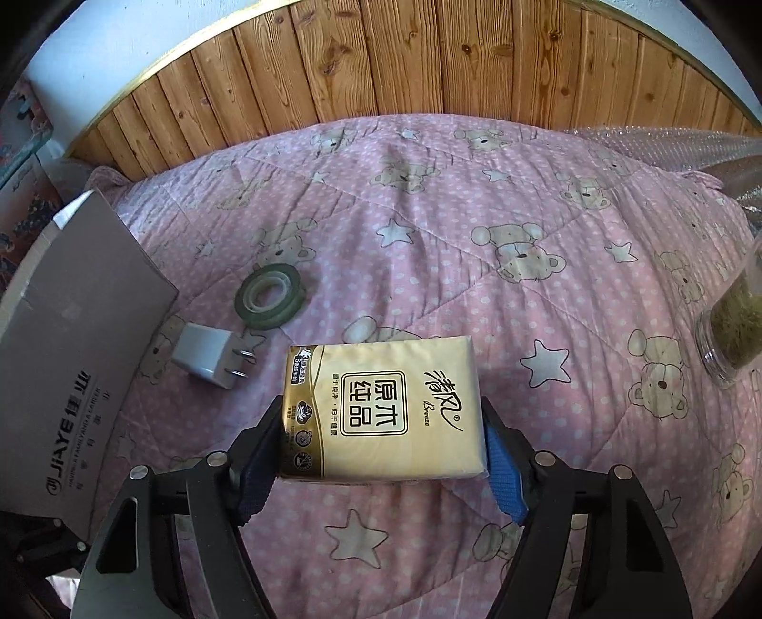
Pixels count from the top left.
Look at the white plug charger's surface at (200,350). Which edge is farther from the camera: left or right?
the left edge
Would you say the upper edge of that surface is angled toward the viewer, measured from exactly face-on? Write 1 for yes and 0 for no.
0
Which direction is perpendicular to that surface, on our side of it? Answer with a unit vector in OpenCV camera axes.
x=-0.12, y=-0.54, z=-0.83
